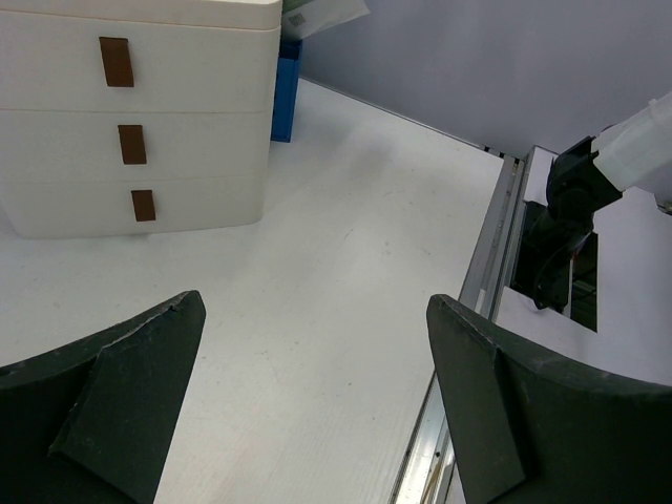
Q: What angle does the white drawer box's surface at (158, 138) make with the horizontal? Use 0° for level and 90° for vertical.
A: 90 deg
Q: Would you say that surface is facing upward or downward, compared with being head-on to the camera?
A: down
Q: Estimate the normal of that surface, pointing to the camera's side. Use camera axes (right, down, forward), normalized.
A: (0.30, 0.73, -0.61)
